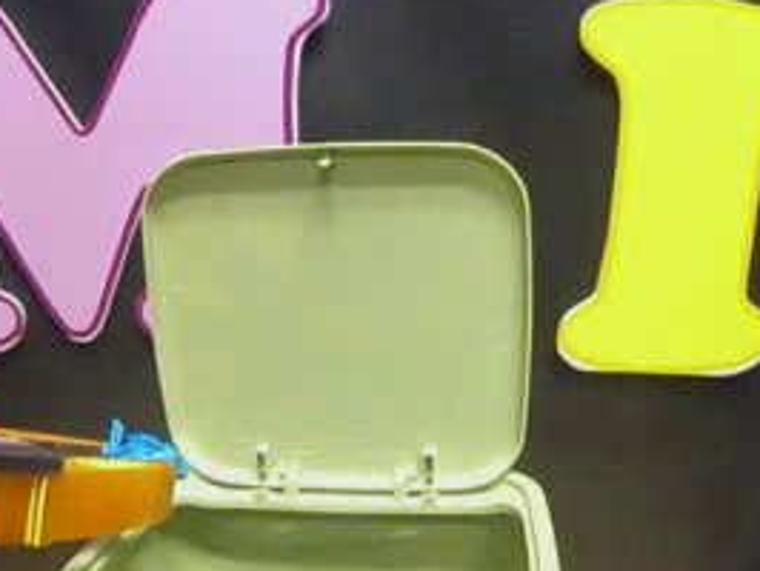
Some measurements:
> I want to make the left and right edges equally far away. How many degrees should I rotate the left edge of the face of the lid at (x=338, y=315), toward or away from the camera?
Turn it toward the camera by 8°
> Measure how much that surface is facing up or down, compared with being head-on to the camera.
Down by 14°
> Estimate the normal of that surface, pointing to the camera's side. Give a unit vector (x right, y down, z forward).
(-0.09, 0.21, -0.97)
